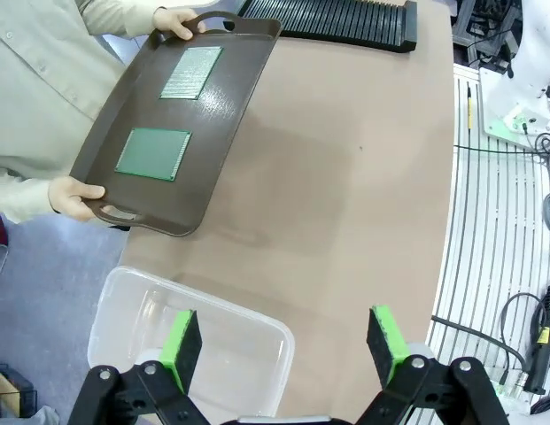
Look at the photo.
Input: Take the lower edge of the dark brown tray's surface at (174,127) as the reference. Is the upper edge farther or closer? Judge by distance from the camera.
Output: Farther
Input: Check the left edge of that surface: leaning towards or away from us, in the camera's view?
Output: Away from us
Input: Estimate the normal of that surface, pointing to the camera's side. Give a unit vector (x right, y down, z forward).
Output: x=-0.20, y=-0.32, z=-0.93
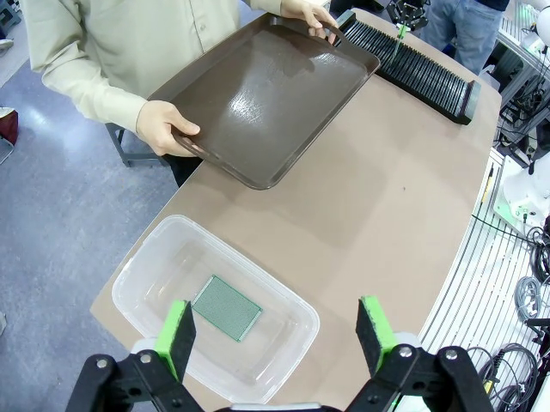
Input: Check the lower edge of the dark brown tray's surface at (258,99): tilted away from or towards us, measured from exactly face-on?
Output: Towards us
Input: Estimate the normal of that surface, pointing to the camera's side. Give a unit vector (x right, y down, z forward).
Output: x=0.00, y=-0.36, z=-0.93
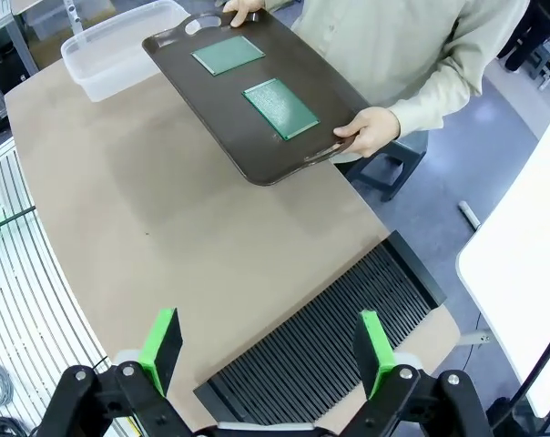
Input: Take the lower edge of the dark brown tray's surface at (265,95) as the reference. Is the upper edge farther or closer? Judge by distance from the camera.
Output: Farther
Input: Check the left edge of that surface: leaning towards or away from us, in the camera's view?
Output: Towards us
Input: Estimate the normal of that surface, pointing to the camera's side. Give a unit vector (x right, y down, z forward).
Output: x=0.20, y=-0.37, z=-0.91
